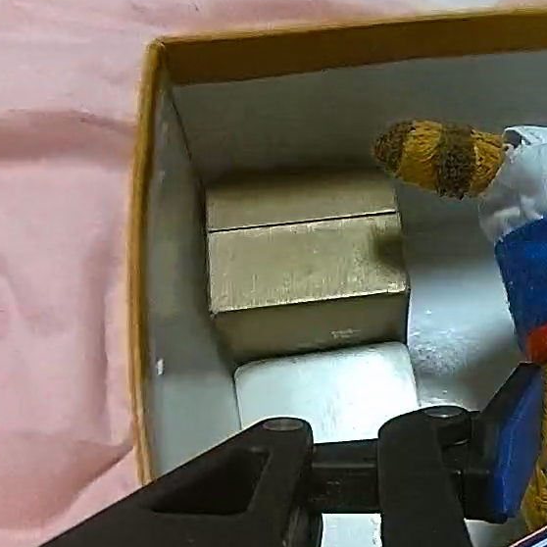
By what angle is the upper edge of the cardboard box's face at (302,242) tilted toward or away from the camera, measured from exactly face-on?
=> Away from the camera by 26 degrees
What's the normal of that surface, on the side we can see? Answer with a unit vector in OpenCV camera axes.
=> (-0.12, -0.40, -0.91)
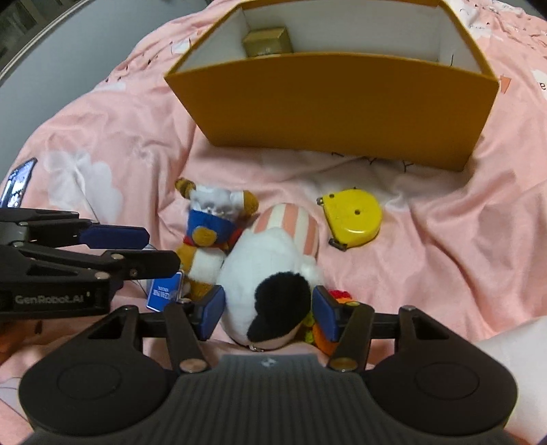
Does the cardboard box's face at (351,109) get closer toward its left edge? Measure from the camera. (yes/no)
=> No
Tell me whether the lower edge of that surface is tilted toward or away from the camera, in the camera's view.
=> Away from the camera
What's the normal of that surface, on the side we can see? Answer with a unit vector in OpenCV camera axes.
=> (-0.29, 0.89, -0.34)
